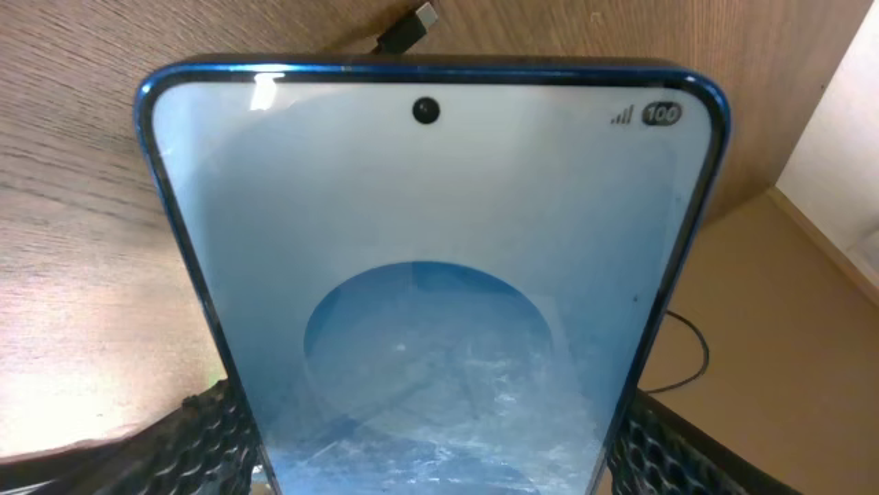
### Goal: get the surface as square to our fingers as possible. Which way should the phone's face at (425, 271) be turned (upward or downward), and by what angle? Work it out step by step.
Normal (right, down, forward): (-0.03, 0.53, -0.85)
Fingers: (0.01, -0.44, 0.90)
Result: turn it 6 degrees up

